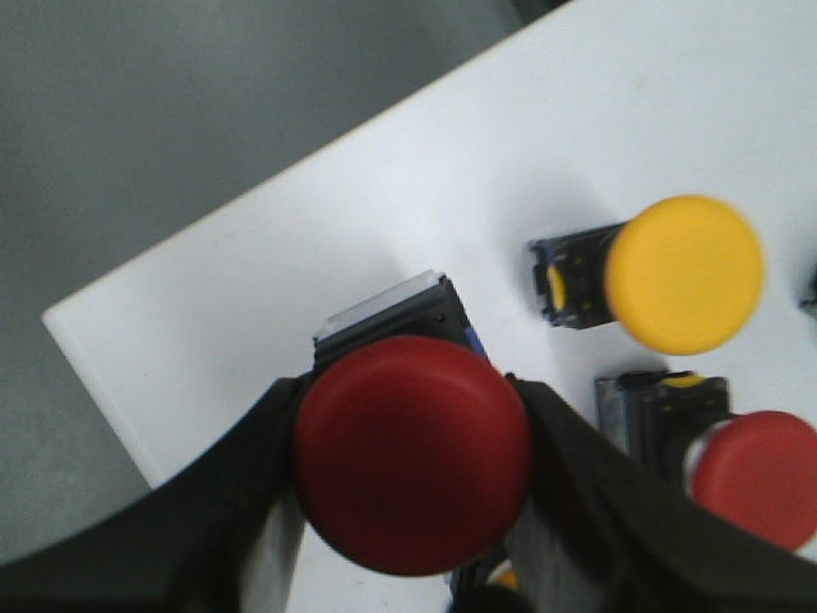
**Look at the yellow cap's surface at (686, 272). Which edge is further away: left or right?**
The right edge

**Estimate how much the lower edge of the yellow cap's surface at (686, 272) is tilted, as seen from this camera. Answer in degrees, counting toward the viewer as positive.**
-4

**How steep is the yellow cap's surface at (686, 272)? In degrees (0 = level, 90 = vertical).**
2 degrees

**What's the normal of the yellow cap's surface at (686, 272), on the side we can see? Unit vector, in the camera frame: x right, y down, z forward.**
[0.07, 0.11, -0.99]

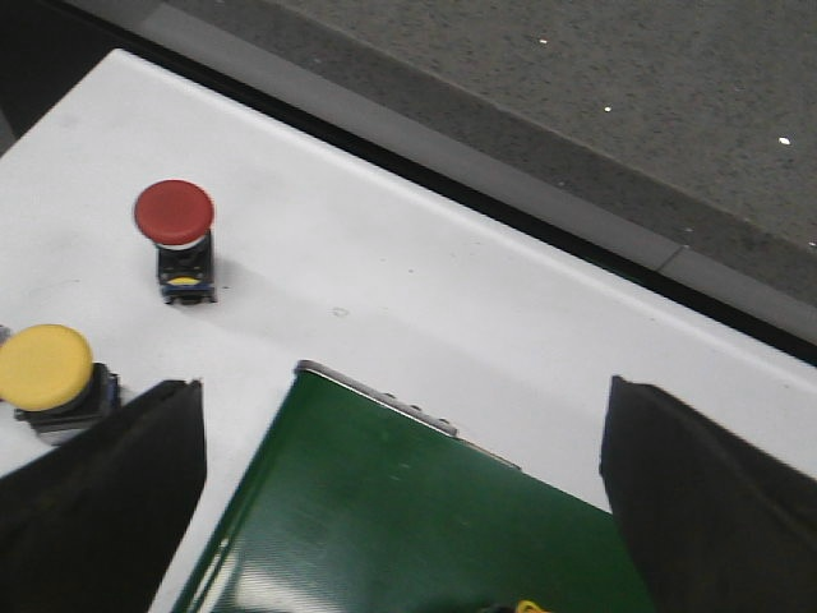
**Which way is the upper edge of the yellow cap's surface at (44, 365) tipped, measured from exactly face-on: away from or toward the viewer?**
Away from the viewer

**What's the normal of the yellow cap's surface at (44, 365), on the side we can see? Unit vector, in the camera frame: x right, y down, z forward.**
[0.17, -0.41, -0.89]

